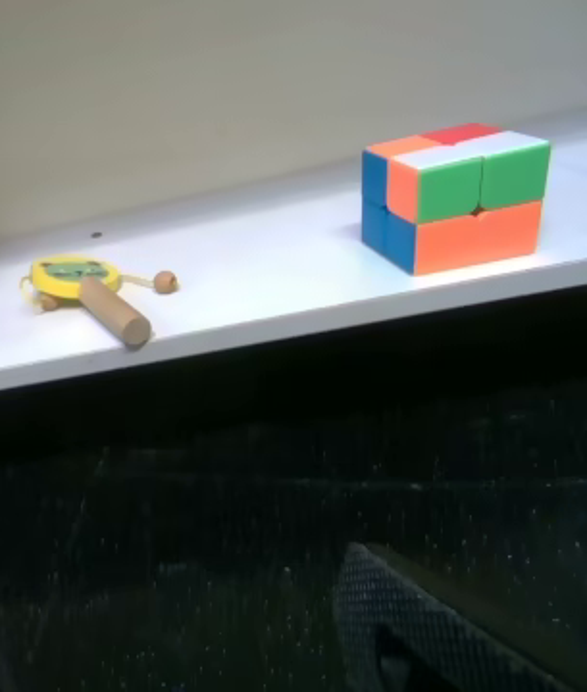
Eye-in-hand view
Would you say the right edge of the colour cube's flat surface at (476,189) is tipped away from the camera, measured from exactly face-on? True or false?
true
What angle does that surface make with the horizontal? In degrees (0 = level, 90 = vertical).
90°
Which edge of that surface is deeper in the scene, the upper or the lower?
the lower edge
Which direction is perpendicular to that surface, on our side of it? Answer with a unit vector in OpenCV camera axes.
x=0.28, y=0.50, z=-0.82
